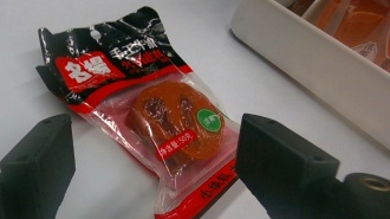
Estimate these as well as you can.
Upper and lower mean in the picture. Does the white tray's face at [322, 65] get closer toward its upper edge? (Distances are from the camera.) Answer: yes
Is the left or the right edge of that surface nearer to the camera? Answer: right
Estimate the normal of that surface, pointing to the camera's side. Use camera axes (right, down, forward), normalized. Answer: x=-0.62, y=0.51, z=-0.60
